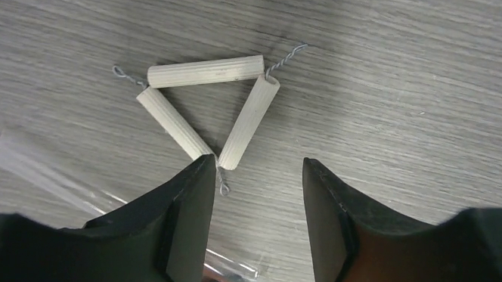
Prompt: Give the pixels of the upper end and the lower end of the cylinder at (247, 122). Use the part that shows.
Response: (271, 76) and (224, 168)

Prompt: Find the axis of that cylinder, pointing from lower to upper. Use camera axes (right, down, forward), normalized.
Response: x=0.41, y=-0.76, z=-0.50

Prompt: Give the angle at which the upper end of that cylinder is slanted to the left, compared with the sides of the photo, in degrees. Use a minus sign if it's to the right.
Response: -27

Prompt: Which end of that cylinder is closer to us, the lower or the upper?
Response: The upper end.

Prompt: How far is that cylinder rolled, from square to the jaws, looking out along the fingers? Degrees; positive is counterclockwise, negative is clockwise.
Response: -26

